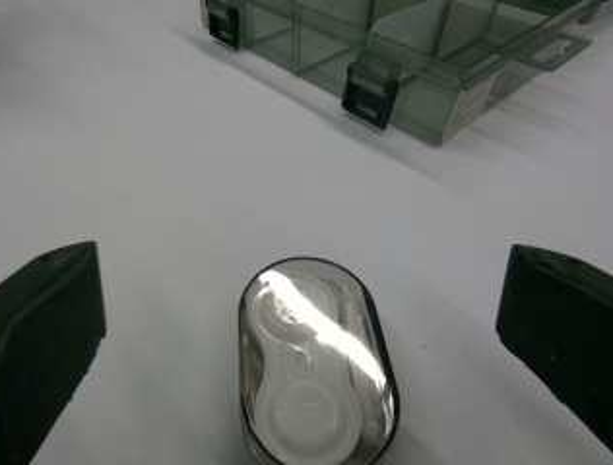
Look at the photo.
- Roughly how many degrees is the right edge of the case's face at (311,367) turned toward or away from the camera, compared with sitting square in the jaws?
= 6° toward the camera.
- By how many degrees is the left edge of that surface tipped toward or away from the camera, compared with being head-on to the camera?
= 1° toward the camera.
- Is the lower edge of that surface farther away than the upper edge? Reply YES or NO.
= NO
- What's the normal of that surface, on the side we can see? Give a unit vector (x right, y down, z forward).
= x=0.00, y=-0.57, z=-0.82
